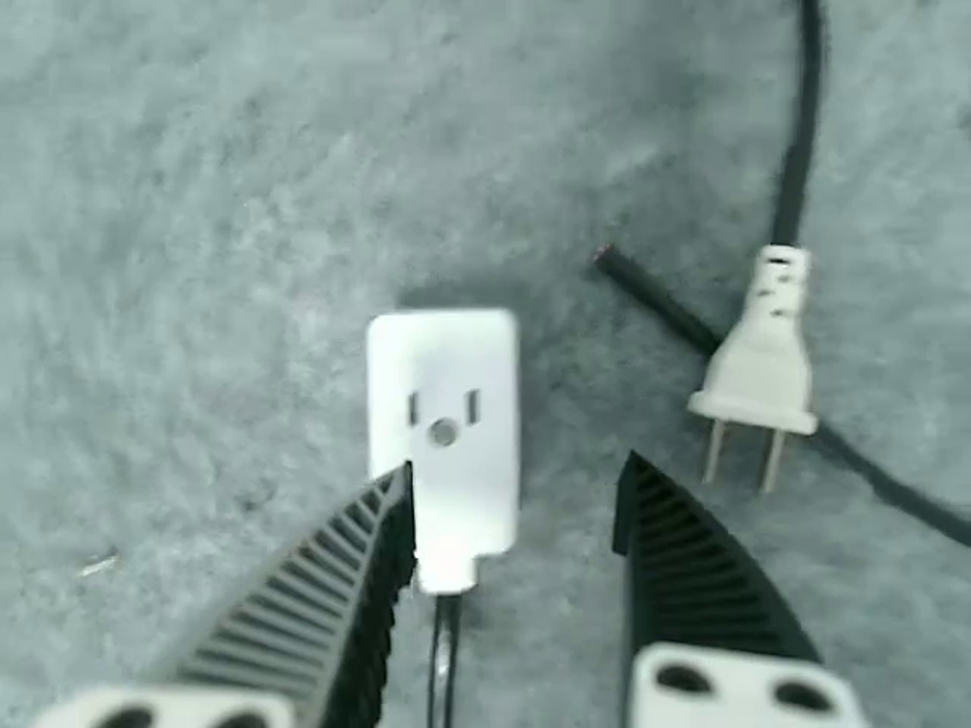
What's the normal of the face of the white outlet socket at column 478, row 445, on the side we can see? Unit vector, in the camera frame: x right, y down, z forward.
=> [0.02, 0.20, -0.98]
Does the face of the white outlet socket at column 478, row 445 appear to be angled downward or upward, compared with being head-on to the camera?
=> down
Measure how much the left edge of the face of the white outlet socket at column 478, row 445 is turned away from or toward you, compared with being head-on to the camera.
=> 1 degree toward
